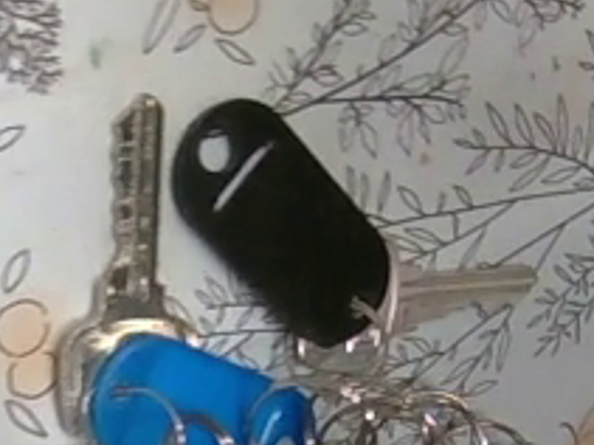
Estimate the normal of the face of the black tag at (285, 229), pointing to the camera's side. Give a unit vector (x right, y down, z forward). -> (0.52, 0.10, -0.85)
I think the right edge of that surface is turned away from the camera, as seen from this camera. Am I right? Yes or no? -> Yes
